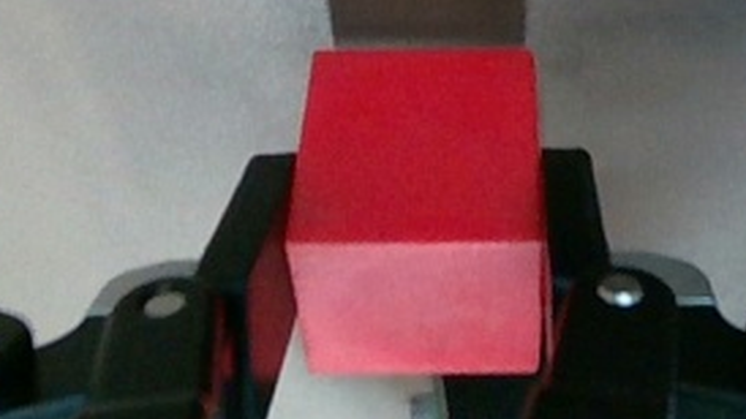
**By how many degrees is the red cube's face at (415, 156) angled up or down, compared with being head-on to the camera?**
35° up

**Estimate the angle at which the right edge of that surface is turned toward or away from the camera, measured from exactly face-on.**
5° toward

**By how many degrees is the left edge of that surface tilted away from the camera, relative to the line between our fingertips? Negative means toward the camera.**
1

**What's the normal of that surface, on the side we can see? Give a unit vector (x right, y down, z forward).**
[-0.10, -0.53, -0.84]

